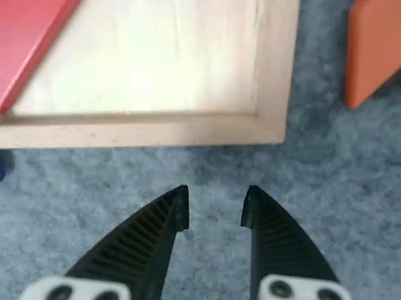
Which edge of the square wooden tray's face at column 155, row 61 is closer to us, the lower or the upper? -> upper
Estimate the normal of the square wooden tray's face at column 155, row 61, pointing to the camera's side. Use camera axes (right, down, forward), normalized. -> (0.00, 0.43, -0.90)
